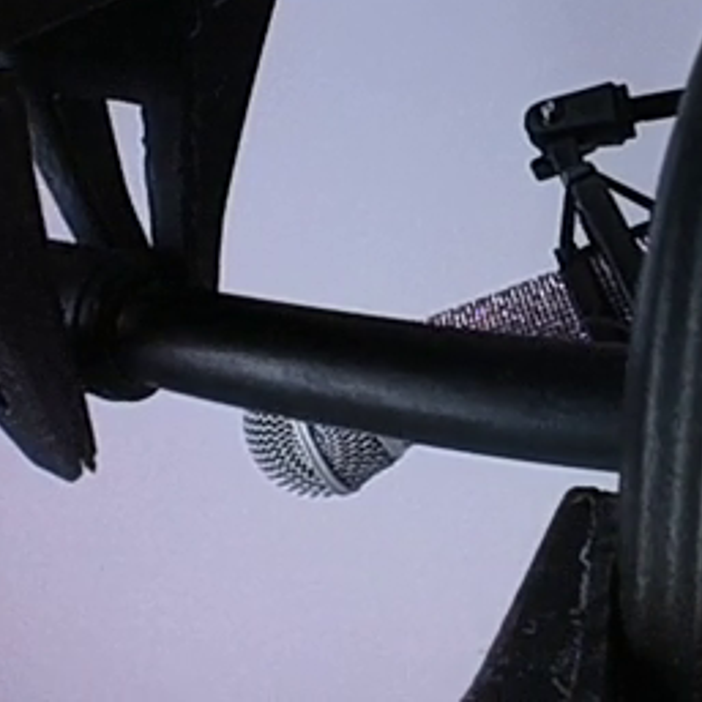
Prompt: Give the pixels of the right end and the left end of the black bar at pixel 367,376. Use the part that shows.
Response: 623,412 and 114,322

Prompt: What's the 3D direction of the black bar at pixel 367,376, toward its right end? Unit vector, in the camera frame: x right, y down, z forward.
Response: [0.86, 0.13, -0.49]

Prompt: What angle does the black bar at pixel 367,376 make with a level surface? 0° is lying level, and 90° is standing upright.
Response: 72 degrees

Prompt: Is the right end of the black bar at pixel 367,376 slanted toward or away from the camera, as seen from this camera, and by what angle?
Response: 31 degrees toward

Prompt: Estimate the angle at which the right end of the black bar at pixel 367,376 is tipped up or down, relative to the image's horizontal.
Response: 10 degrees down

